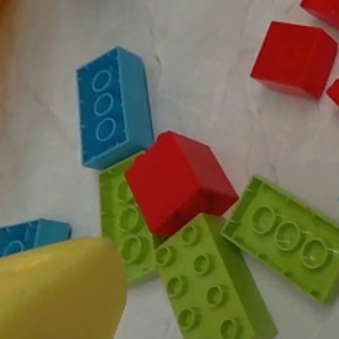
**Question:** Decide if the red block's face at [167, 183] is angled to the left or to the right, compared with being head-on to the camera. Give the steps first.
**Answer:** Normal (right, down, forward): (-0.64, -0.24, -0.73)
Result: to the left

